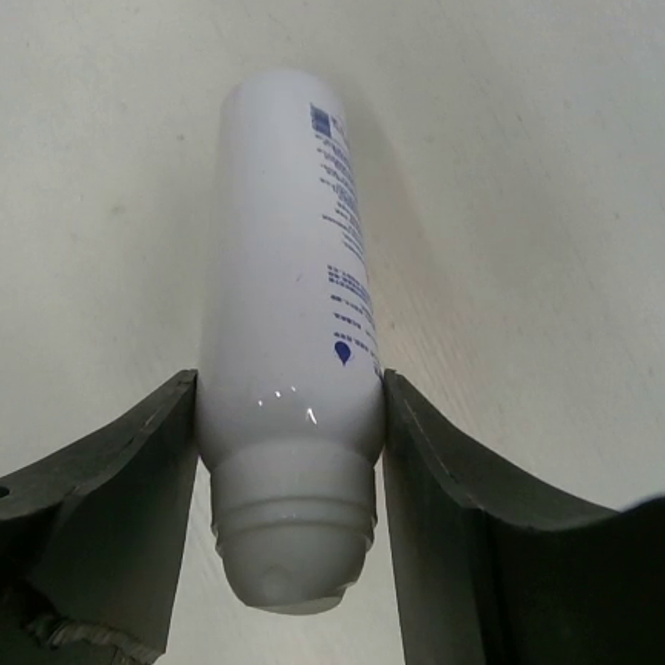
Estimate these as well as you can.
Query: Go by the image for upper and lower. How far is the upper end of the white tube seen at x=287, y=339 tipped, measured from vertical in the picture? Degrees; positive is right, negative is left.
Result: -1
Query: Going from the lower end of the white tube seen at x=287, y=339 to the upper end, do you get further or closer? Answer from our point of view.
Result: Further
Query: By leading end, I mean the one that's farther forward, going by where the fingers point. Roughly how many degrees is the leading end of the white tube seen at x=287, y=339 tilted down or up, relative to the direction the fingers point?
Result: Up by 6 degrees
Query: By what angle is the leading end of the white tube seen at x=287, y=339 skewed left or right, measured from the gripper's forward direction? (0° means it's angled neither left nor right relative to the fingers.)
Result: Left by 3 degrees
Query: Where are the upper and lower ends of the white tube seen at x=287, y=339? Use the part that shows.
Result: x=281, y=71 and x=294, y=614
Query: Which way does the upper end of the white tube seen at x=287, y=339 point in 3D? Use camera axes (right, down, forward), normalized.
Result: x=-0.06, y=-0.85, z=0.53
